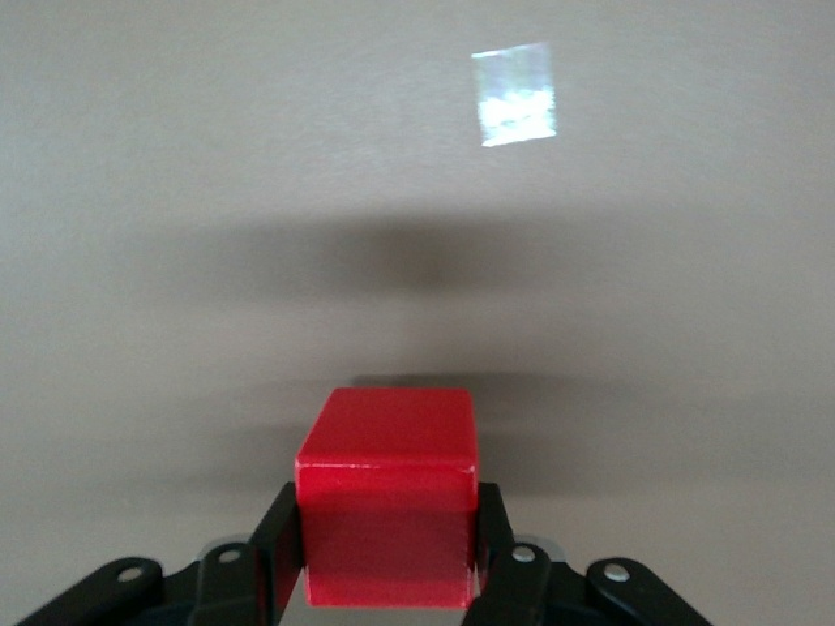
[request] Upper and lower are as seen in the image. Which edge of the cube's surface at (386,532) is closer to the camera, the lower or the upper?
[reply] The upper edge
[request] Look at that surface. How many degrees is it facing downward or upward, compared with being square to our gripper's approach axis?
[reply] Downward by 8 degrees
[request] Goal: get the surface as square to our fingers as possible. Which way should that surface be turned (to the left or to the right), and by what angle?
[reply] Turn it to the right by 2 degrees
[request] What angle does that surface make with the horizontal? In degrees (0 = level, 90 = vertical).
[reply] 1 degree
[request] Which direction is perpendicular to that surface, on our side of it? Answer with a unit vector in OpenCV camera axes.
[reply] [-0.04, 0.22, -0.98]
